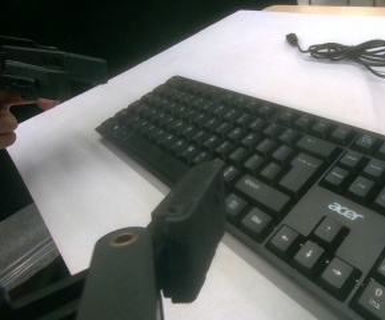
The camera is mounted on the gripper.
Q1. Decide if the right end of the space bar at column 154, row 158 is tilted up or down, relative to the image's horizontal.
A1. down

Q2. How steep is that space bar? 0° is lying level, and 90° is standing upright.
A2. 0°

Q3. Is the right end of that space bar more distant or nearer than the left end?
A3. nearer

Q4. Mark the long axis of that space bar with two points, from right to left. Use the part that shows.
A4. column 179, row 179 and column 128, row 137

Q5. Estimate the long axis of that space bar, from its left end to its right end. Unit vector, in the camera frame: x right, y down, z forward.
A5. (0.50, 0.36, -0.79)

